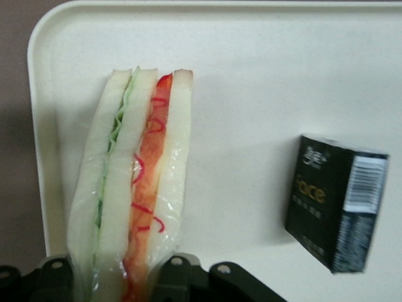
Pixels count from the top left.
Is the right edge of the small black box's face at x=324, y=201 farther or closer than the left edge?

closer

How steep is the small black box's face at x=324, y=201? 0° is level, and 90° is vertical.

87°

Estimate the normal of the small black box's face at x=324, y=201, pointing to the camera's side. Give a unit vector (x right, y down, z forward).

x=-0.95, y=-0.10, z=-0.30

